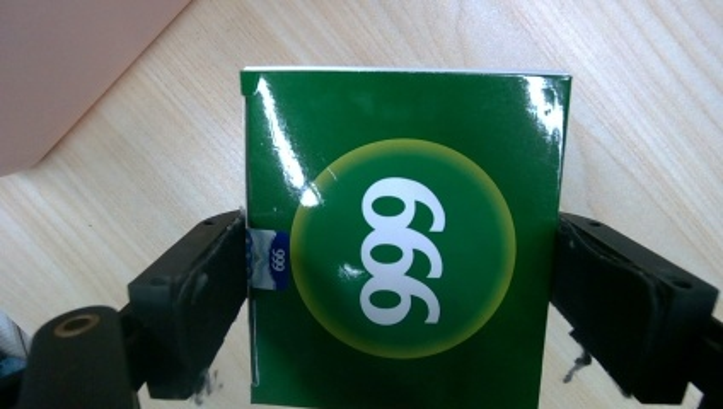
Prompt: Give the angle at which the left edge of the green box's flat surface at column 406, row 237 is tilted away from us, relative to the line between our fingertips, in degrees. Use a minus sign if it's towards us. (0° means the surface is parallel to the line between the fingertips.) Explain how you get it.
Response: Normal (right, down, forward): (0.00, 0.15, -0.99)
Line between the fingertips: (1.00, 0.01, 0.01)
Result: 1

